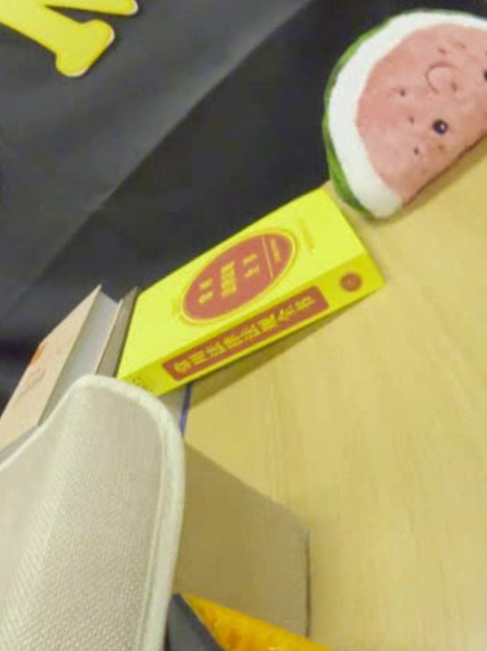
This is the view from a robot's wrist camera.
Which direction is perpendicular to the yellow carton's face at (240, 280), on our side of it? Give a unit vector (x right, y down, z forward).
x=-0.51, y=-0.67, z=-0.54
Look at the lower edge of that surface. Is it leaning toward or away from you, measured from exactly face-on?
Toward me
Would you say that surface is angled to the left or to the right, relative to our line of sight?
To the left
